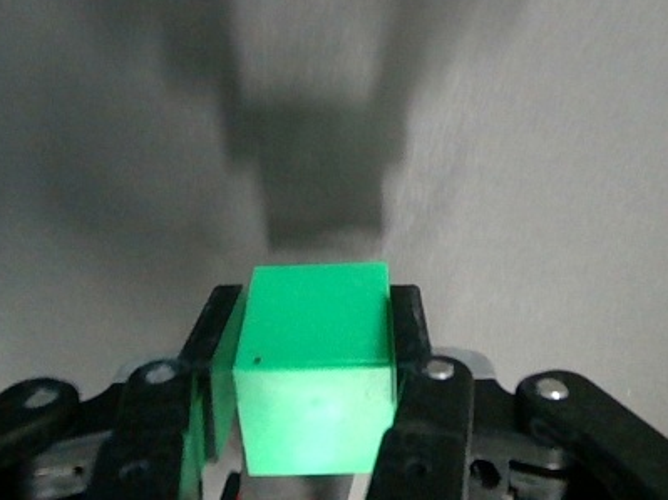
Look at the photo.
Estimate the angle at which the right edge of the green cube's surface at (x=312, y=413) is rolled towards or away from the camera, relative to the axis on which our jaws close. Towards by 1°
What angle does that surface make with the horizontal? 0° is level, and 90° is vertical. 10°
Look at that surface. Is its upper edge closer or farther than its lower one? Closer
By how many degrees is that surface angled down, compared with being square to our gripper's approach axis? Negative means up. 15
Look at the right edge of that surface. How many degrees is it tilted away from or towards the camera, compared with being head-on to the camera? Towards by 5°
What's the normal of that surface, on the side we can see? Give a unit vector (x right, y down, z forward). (-0.05, 0.53, -0.85)
